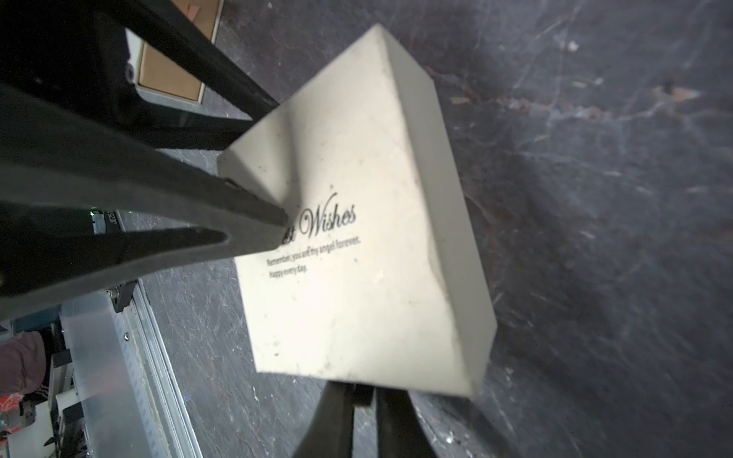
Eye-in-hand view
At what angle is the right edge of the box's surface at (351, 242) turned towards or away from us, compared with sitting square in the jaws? 32° towards
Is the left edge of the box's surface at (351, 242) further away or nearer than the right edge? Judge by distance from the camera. further away
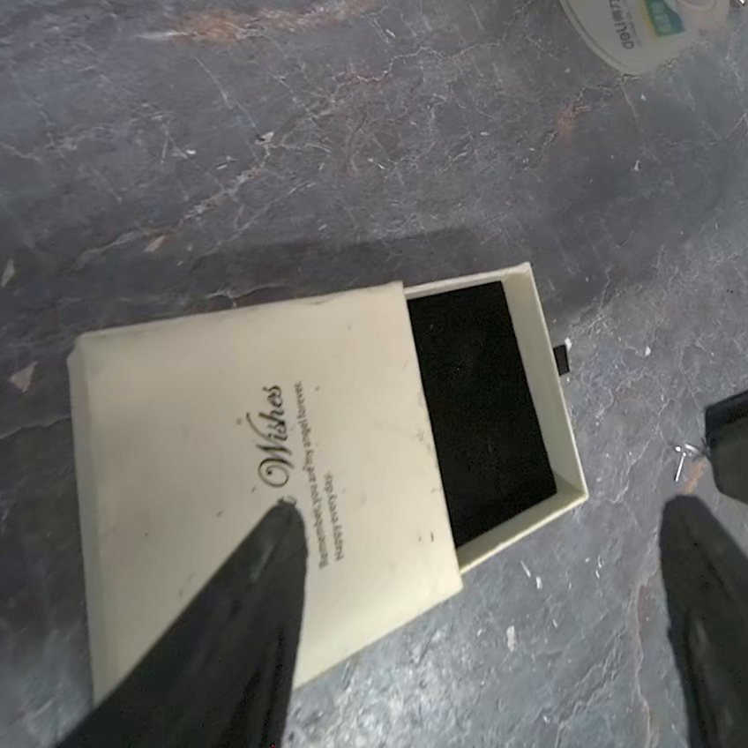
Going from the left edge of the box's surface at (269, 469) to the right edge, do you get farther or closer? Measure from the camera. farther
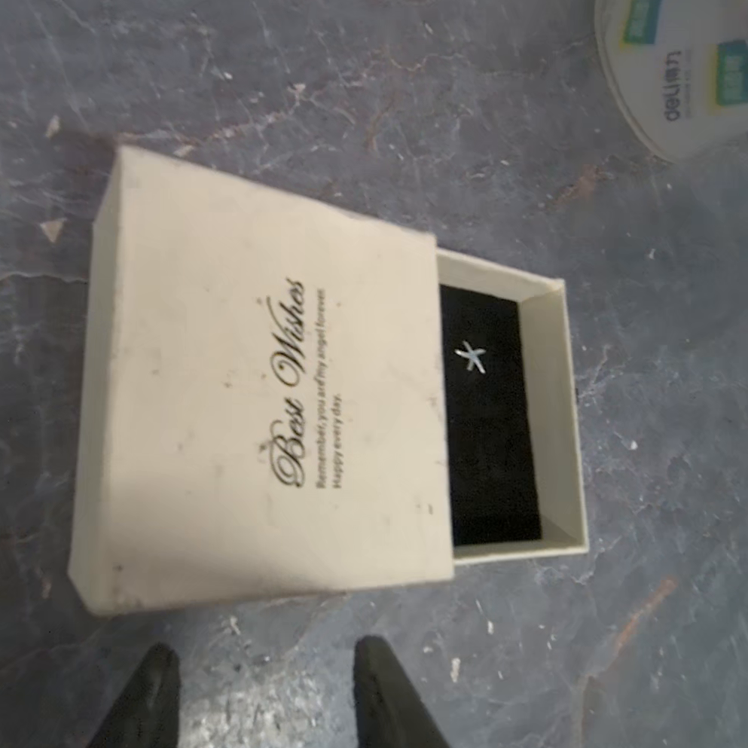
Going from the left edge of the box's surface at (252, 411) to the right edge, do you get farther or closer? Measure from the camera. farther
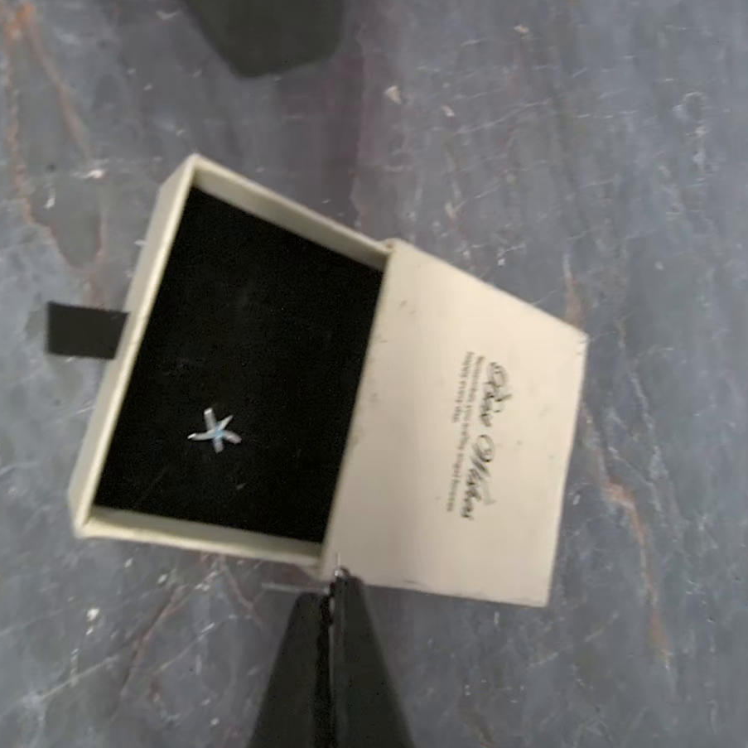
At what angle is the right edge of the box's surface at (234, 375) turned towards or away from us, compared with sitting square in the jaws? 29° away
